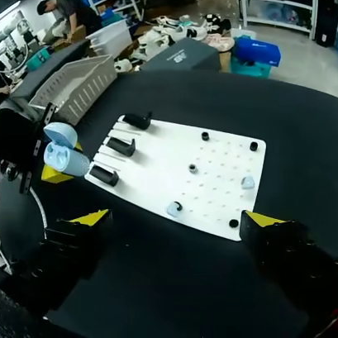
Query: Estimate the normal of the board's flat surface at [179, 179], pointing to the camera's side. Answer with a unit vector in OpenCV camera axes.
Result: [-0.28, -0.43, -0.86]
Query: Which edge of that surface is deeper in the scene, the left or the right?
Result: The left edge.
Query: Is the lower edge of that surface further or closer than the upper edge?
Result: Closer.
